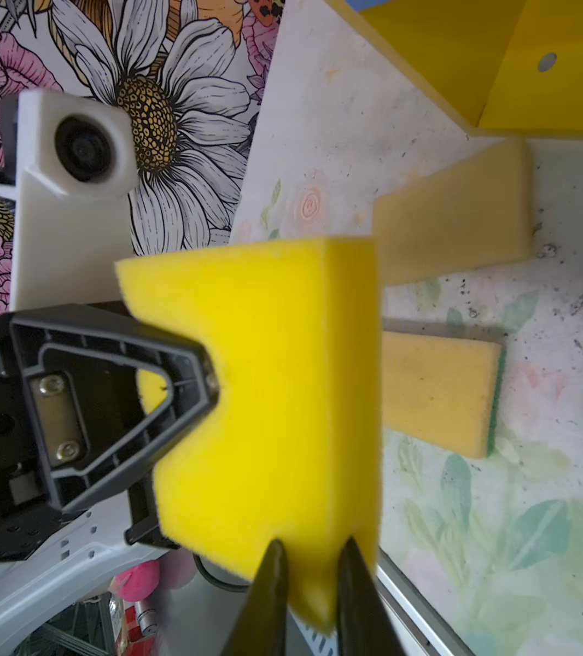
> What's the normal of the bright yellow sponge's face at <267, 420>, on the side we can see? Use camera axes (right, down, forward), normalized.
(-0.62, 0.14, -0.78)
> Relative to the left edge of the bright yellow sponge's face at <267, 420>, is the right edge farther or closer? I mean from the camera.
closer
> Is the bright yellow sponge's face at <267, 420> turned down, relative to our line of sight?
yes
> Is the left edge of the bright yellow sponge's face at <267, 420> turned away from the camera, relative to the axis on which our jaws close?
yes
